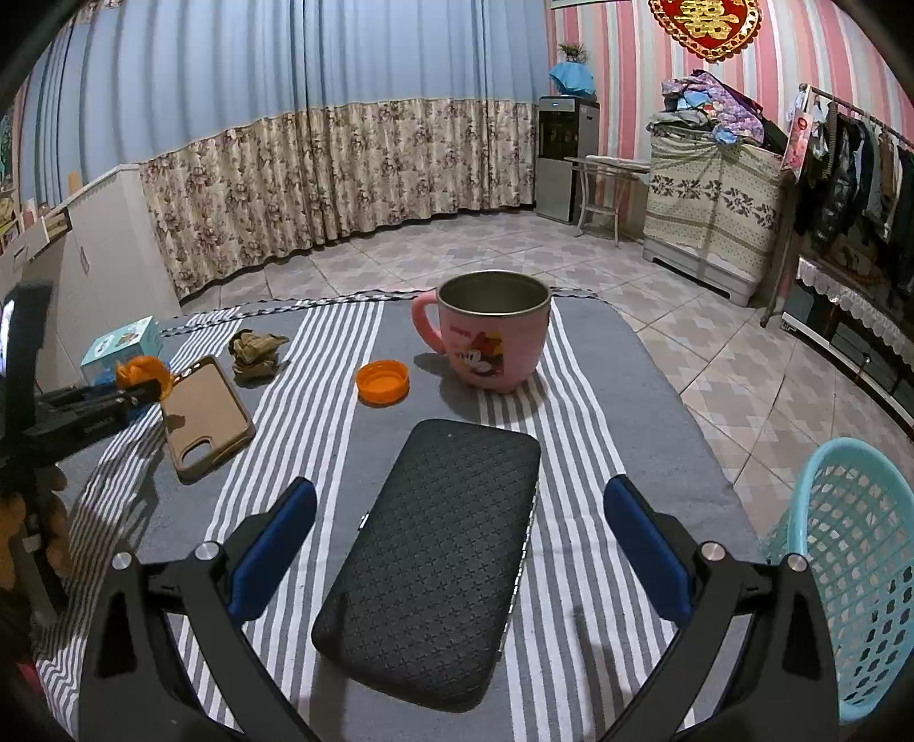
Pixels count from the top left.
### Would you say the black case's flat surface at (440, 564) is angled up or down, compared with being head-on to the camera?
up

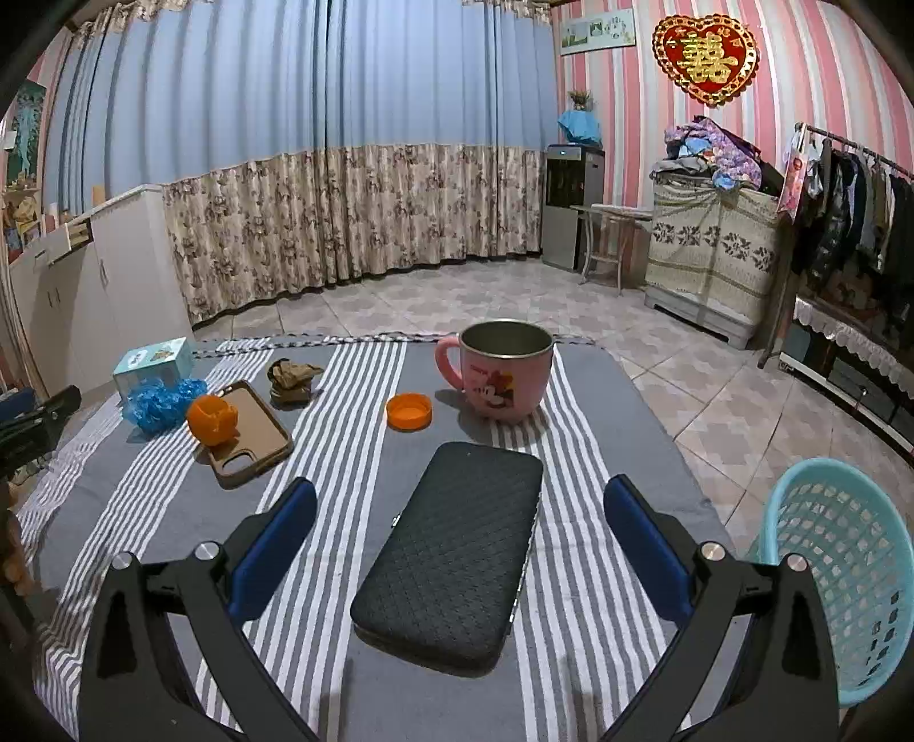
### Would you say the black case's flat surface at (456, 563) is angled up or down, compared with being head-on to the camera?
up

